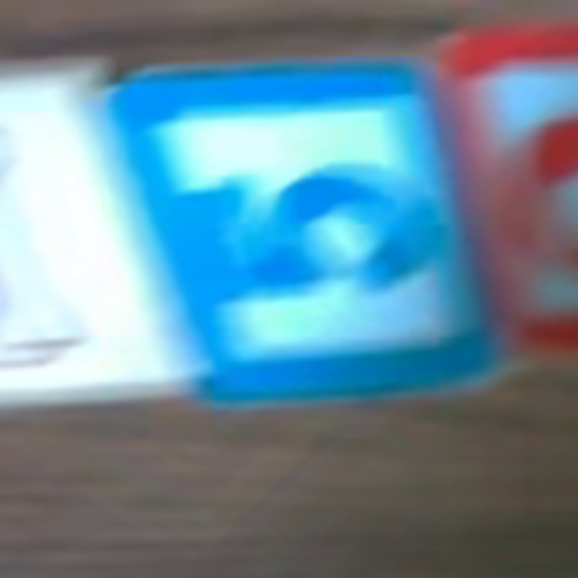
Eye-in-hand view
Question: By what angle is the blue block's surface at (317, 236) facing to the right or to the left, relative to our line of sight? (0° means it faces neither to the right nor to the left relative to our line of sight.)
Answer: 28° left.

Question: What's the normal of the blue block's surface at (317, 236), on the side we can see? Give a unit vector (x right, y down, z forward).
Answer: (-0.48, 0.14, -0.87)

